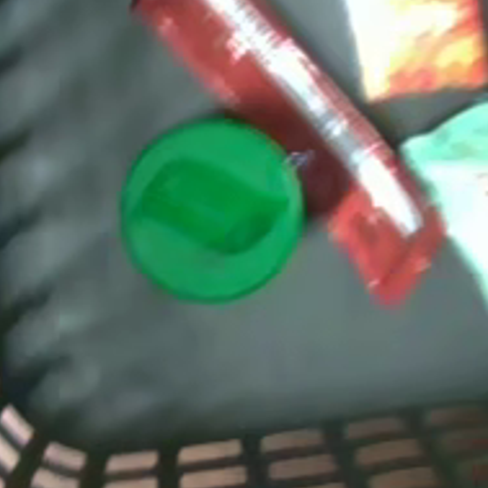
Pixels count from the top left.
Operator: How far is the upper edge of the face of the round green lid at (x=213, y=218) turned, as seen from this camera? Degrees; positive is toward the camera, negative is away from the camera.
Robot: 6
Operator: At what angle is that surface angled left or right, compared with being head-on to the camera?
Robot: 5° right
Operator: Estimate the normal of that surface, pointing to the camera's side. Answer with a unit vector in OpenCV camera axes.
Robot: [0.12, 0.13, -0.98]
